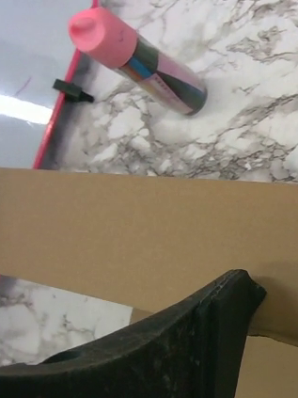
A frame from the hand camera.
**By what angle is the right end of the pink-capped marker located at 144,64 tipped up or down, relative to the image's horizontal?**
down by 34°

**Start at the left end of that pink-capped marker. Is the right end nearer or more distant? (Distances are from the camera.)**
more distant

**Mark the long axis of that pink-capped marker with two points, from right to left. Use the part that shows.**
204,104 and 72,16

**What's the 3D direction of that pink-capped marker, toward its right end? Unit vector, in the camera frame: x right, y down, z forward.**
x=0.75, y=0.26, z=0.61

